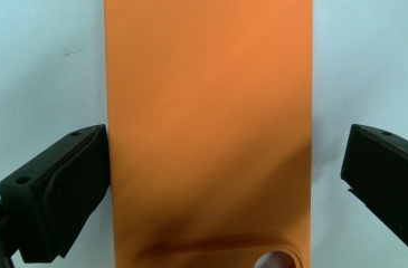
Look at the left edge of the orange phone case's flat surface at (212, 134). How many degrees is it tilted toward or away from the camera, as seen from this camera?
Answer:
7 degrees toward
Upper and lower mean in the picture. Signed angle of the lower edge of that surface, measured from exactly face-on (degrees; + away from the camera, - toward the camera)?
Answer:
4
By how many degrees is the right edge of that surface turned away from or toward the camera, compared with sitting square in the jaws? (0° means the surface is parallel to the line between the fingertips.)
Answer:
7 degrees away
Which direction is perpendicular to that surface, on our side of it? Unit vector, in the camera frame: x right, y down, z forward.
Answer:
(0.09, 0.07, -0.99)
